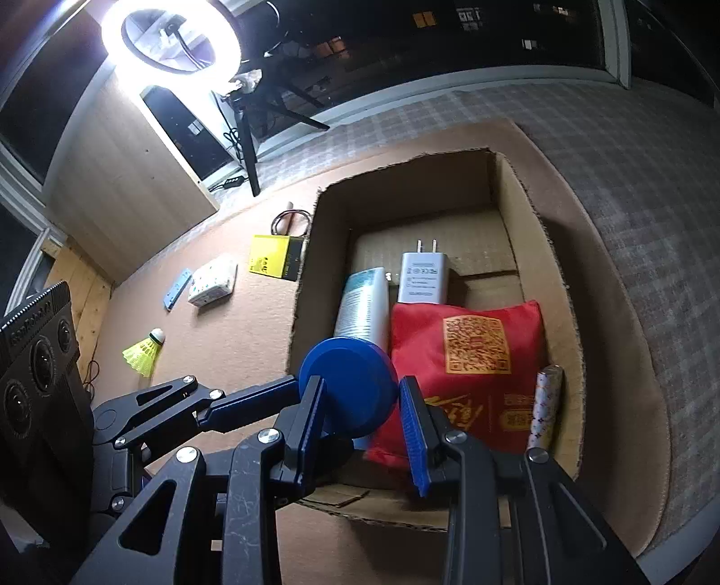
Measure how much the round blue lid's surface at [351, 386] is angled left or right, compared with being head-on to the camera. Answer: 16 deg left.
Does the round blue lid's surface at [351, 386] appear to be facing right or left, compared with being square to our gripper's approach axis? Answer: Left.
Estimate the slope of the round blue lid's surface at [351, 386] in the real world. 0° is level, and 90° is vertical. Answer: 18 deg.
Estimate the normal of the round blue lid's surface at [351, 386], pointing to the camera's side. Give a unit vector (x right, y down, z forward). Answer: [-0.25, -0.23, -0.94]
